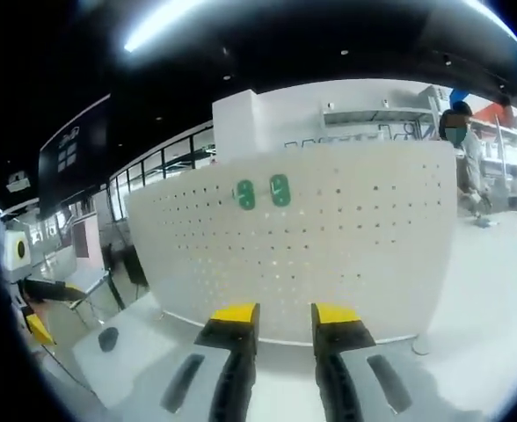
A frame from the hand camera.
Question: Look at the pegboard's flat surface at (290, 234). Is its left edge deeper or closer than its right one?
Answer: Deeper

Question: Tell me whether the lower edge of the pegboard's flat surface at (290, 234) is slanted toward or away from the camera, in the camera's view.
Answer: Away from the camera

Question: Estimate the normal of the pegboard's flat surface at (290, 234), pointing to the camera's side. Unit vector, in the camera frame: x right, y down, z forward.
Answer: [-0.37, 0.21, -0.91]

